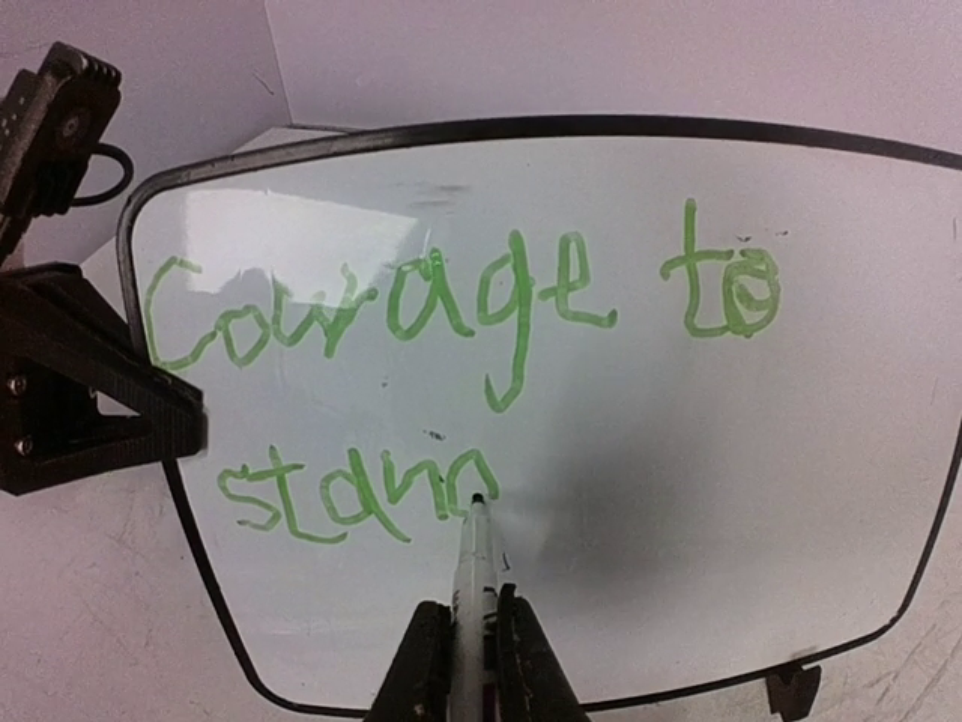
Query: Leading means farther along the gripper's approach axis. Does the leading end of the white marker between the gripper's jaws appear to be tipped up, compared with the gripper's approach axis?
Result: no
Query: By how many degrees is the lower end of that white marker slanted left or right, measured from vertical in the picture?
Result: 1 degree left
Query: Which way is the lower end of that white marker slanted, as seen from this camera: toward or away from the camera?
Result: toward
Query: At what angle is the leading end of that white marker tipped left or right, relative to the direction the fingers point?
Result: 1 degree right
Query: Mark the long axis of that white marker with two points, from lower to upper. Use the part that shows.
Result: (472, 721) and (476, 494)
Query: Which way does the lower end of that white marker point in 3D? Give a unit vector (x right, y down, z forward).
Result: (0.00, 0.14, -0.99)
